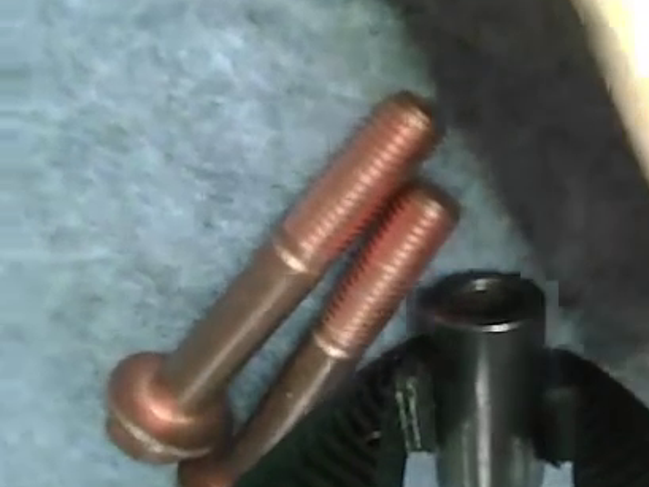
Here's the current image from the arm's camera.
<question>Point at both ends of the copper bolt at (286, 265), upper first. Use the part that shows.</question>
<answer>(422, 101) and (129, 454)</answer>
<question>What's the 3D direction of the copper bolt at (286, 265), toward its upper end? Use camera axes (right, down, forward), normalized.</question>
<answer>[0.55, -0.69, -0.47]</answer>
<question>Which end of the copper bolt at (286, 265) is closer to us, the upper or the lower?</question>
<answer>upper</answer>
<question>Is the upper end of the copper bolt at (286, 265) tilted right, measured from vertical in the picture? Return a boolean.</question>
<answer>true</answer>
